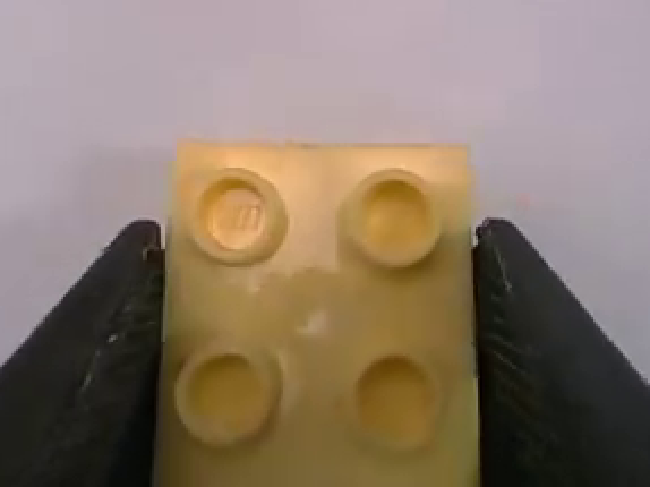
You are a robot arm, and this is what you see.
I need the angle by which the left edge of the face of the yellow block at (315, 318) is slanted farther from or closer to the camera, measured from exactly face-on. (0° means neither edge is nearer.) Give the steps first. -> Normal (right, down, forward): [-0.08, -0.12, -0.99]
Result: farther by 5°
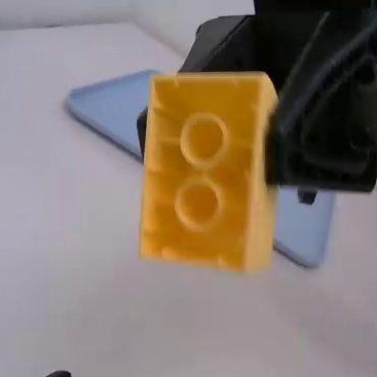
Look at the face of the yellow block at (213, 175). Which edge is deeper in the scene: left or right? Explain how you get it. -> Normal (right, down, forward): [-0.48, -0.07, -0.87]
Result: left
